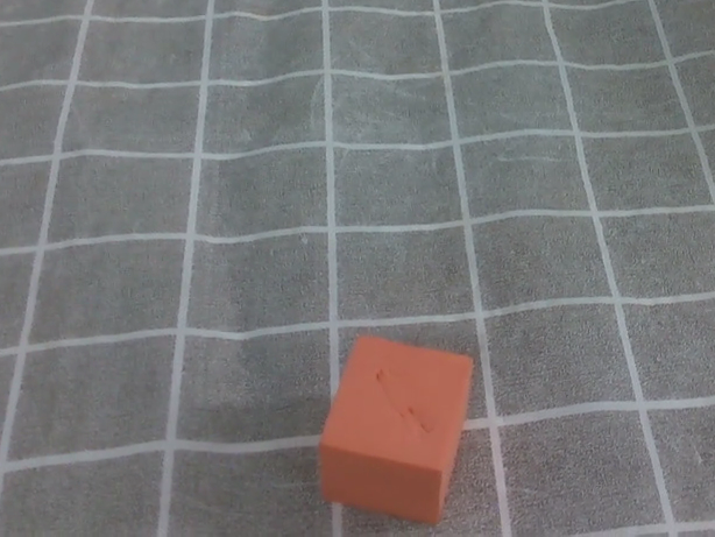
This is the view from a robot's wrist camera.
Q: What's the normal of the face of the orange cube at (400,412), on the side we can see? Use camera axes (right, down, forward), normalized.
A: (0.01, -0.60, -0.80)
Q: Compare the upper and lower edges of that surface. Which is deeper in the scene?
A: The upper edge.
